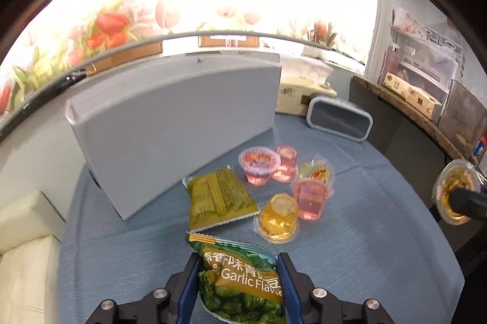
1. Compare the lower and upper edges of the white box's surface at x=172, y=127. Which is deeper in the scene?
the lower edge
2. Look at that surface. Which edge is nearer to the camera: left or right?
the left edge
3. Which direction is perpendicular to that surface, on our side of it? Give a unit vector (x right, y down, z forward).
[0.76, 0.43, -0.49]
